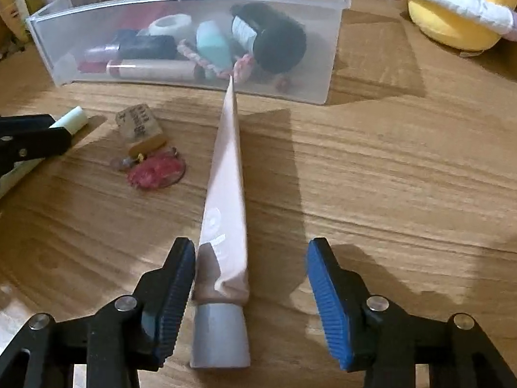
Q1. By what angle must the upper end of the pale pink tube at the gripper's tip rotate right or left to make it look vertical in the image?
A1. Turn it 3 degrees left.

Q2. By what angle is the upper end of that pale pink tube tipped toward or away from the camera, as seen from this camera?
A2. 35 degrees away.

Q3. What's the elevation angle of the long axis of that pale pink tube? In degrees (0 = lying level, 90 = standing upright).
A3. 3 degrees.

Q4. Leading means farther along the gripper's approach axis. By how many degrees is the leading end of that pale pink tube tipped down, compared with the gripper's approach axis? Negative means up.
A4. -38

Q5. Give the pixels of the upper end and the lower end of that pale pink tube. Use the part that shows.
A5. (231,78) and (218,369)

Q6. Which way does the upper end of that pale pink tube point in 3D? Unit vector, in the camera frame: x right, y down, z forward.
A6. x=-0.02, y=-0.84, z=0.54

